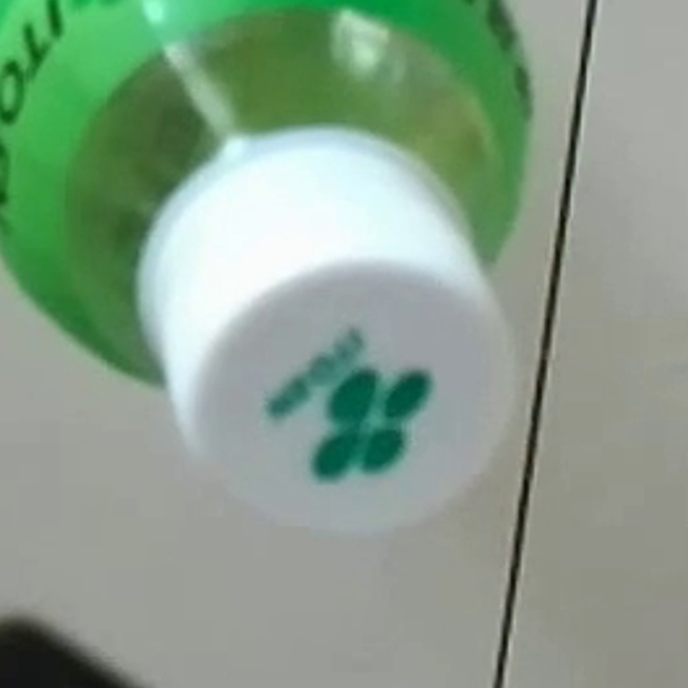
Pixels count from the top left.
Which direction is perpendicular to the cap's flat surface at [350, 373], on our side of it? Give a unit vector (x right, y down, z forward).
[0.15, 0.44, -0.89]
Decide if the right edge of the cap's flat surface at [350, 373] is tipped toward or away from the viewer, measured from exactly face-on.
Away
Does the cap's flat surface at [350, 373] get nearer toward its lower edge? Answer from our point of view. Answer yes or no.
No
